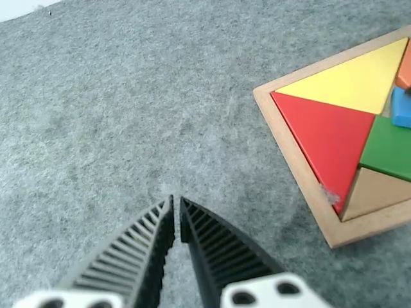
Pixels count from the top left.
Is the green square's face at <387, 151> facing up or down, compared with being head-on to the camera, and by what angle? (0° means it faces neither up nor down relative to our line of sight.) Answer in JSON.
{"direction": "up", "degrees": 29}
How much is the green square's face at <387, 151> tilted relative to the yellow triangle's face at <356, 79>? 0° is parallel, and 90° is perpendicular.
1 deg
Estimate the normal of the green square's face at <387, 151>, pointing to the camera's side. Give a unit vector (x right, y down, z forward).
(-0.28, -0.47, -0.84)
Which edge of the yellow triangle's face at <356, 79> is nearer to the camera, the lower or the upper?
lower
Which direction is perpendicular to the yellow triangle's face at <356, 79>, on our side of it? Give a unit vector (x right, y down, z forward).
(-0.28, -0.48, -0.83)
